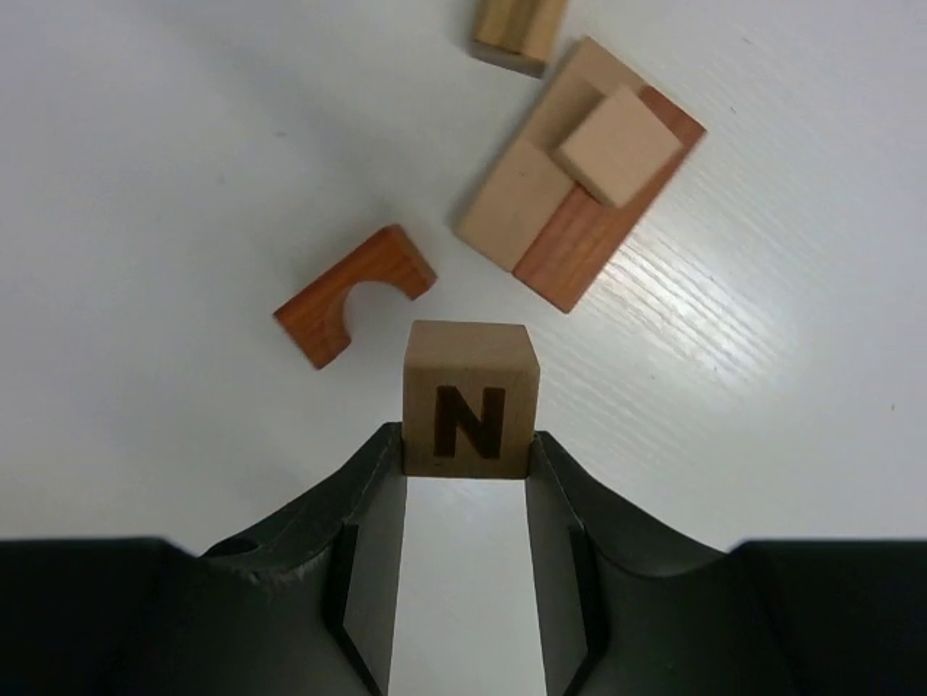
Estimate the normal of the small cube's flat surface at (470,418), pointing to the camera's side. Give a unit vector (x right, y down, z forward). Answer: x=0.00, y=0.37, z=-0.93
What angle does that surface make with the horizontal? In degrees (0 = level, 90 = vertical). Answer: 7 deg
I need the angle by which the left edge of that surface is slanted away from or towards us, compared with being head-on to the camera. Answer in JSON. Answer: {"direction": "towards", "degrees": 1}
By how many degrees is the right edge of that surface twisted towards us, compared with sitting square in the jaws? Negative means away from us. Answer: 0
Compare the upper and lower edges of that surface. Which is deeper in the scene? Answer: lower
